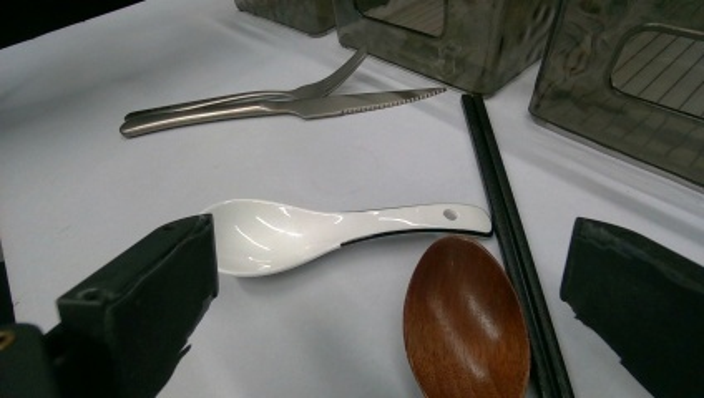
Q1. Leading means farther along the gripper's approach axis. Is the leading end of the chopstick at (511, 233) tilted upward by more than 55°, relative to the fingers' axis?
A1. no

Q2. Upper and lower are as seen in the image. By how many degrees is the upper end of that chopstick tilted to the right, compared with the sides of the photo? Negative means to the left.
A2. -16

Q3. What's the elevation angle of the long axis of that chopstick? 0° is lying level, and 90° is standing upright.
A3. 1°

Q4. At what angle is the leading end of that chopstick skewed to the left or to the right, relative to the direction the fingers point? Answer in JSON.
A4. {"direction": "right", "degrees": 3}

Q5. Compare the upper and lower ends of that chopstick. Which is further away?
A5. the upper end

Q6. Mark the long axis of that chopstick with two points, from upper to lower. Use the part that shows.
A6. (469, 93) and (559, 397)

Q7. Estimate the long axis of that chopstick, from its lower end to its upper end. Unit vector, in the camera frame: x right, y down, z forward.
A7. (0.05, -0.75, 0.66)

